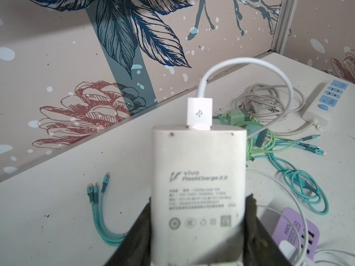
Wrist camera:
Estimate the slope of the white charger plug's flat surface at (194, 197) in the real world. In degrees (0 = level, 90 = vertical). 49 degrees
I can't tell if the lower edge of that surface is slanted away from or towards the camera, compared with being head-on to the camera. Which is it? away
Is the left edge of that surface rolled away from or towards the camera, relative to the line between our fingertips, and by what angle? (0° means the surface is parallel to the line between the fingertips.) towards by 5 degrees
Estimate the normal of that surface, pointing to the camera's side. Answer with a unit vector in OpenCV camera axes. (-0.02, 0.12, -0.99)
